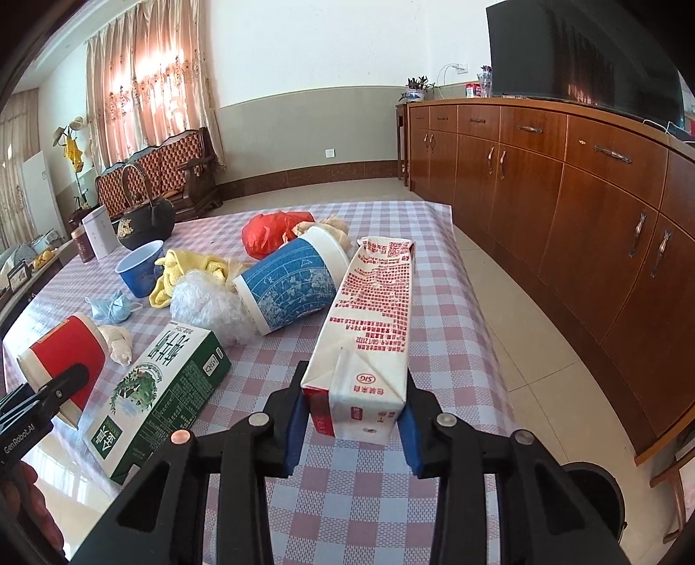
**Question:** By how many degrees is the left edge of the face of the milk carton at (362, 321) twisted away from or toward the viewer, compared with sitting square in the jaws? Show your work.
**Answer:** Normal (right, down, forward): [-0.09, -0.84, -0.53]
Line between the fingertips: [1.00, 0.00, -0.01]
Result: 5 degrees away from the viewer

